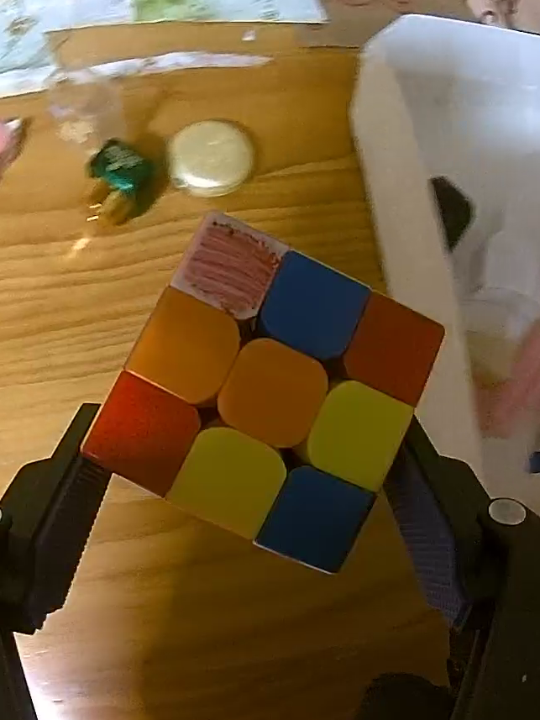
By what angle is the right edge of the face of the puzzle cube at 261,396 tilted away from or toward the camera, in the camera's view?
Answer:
Away from the camera by 6 degrees
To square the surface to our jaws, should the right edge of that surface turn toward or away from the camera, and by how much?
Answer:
Turn it toward the camera by 2 degrees
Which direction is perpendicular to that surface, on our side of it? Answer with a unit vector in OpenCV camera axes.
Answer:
(0.11, -0.06, -0.99)
